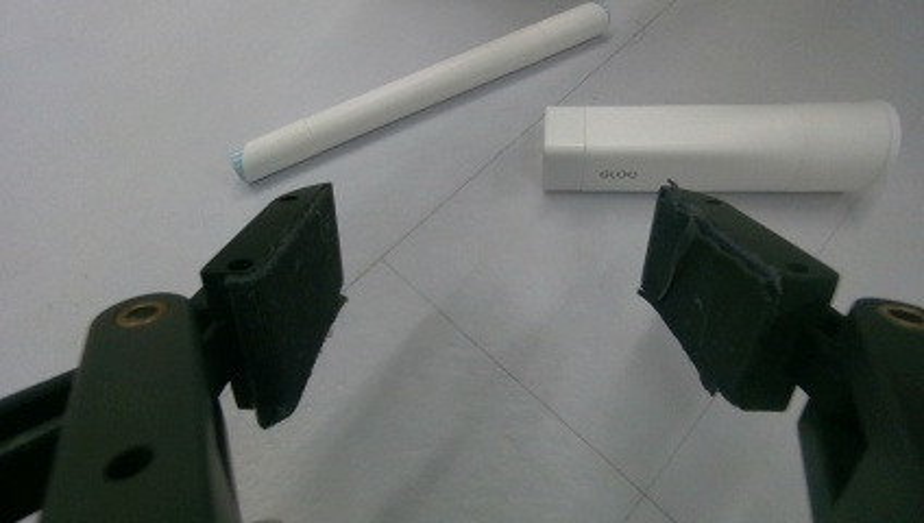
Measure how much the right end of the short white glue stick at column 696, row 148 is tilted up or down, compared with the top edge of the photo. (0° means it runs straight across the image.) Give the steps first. Ends: right column 899, row 147; left column 543, row 149
Result: 0 degrees
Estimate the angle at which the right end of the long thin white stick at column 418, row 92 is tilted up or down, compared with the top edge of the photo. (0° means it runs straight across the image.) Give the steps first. Ends: right column 608, row 14; left column 235, row 168
Result: up by 22 degrees
